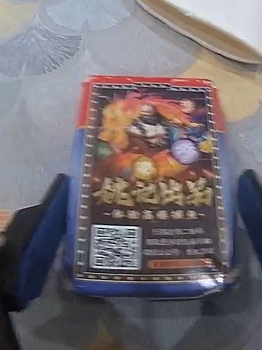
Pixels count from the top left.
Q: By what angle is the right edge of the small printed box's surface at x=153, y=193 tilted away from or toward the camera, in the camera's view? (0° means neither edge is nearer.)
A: away by 3 degrees
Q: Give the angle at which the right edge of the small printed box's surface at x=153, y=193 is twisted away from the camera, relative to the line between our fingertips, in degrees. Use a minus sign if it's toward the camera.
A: 3
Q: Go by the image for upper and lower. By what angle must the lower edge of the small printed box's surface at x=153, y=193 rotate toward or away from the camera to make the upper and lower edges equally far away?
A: turn it away from the camera by 19 degrees
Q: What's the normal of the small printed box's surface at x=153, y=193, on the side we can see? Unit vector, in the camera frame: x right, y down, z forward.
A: (-0.01, -0.37, -0.93)
